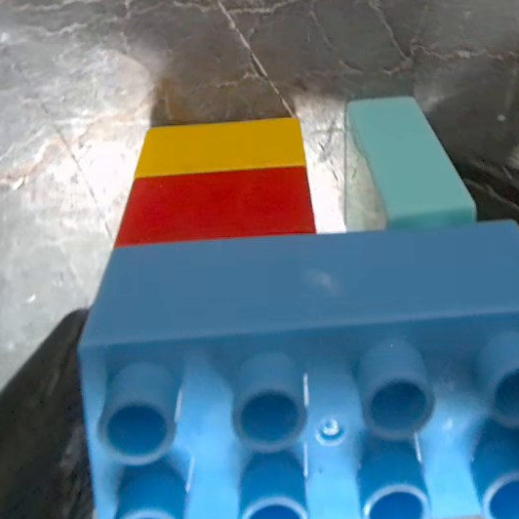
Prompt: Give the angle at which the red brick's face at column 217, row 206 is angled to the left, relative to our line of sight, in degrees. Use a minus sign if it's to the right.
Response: 5

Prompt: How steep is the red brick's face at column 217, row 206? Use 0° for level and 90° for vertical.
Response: 90°.

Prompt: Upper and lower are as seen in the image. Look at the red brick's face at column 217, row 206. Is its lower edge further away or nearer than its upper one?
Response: Nearer.

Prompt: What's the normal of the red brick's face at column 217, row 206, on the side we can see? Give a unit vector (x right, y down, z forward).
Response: [-0.02, -0.79, -0.61]

